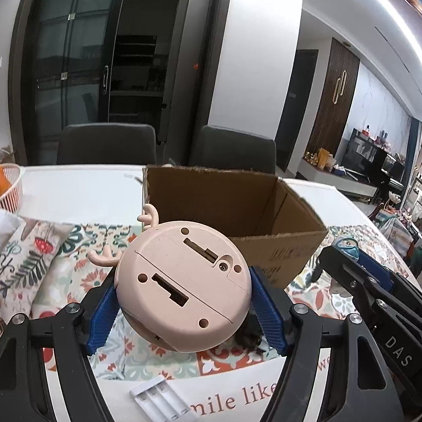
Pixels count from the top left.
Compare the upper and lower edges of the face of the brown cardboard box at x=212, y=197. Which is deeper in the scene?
Lower
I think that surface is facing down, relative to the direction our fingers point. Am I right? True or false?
True
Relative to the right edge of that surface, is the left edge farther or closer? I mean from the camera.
Closer
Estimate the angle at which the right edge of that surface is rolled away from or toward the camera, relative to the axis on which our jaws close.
11 degrees away
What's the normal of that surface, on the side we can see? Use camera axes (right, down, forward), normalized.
(0.28, 0.59, -0.75)
